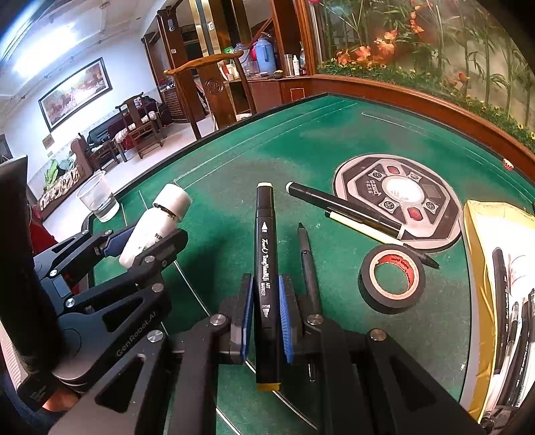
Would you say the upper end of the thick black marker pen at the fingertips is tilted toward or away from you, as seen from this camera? Away from me
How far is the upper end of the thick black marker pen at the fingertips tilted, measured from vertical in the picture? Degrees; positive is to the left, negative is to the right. 1
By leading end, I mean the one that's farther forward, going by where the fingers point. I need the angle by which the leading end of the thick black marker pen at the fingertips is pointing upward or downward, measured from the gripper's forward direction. Upward by 38 degrees
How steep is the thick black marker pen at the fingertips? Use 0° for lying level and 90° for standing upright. 6 degrees
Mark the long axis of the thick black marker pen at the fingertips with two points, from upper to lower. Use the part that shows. (x=264, y=182) and (x=269, y=390)
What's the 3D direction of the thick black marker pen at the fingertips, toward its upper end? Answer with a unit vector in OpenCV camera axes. x=-0.03, y=-0.77, z=0.64
